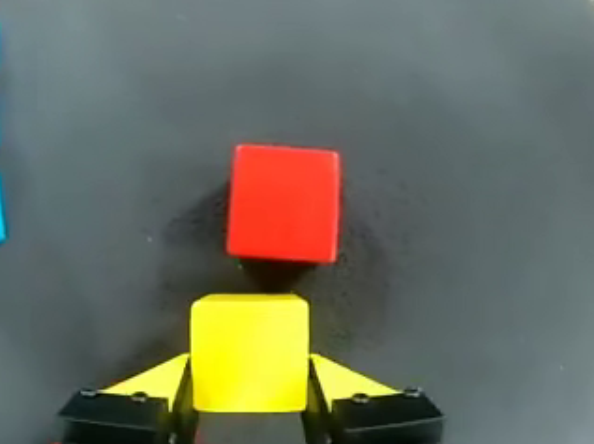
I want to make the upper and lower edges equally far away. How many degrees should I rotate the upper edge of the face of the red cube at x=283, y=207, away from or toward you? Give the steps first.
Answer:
Normal (right, down, forward): (0.07, -0.11, -0.99)
Result: Turn it toward me by 8°.
